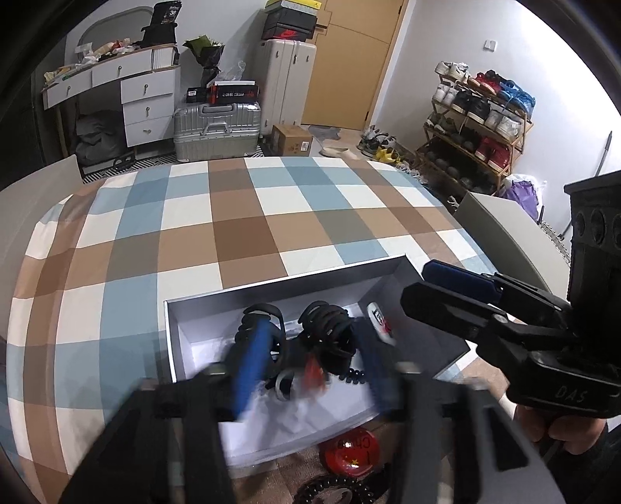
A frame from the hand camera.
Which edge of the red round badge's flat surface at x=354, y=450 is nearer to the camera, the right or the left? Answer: Left.
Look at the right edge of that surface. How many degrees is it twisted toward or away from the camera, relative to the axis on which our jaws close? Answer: 13° away.
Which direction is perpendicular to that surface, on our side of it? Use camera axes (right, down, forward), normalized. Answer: (0.23, -0.72, -0.65)
